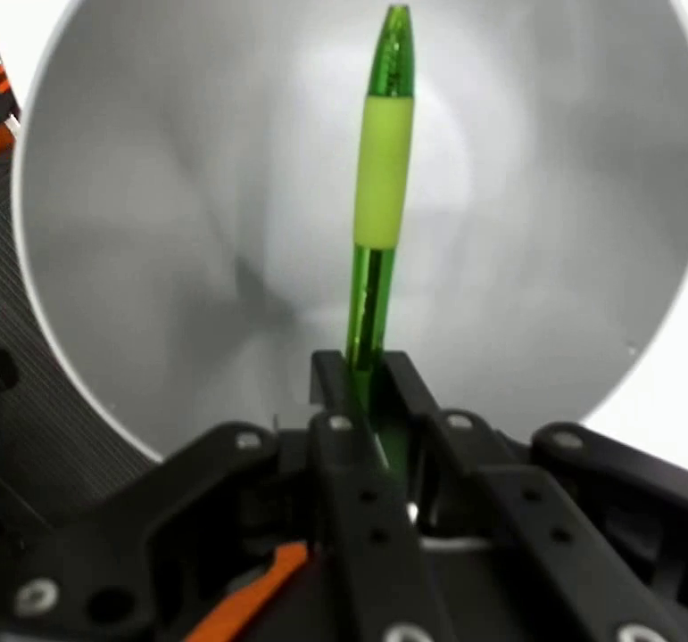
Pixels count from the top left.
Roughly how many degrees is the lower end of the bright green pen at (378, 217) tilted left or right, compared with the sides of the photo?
left by 6°
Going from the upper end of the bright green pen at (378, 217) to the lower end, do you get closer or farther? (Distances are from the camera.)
farther
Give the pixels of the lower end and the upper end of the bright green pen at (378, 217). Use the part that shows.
(359, 408) and (399, 5)
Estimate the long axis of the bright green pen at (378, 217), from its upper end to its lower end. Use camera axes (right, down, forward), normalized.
(-0.07, 0.86, 0.50)
